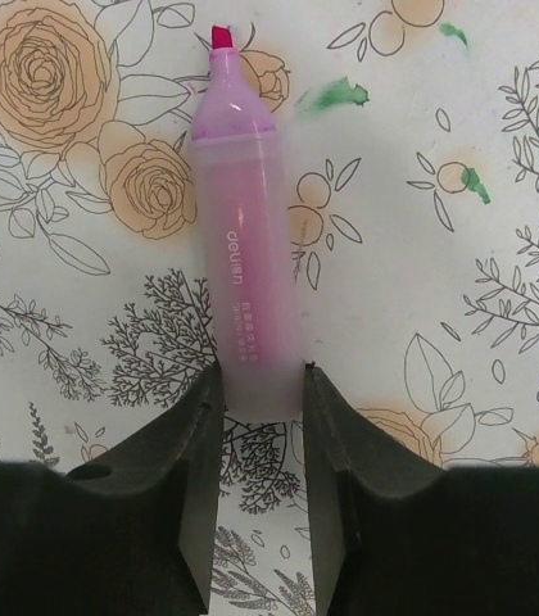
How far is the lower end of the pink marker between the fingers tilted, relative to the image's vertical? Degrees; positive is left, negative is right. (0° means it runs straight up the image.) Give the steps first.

Ends: lower [268, 422]; upper [223, 26]
Result: -6

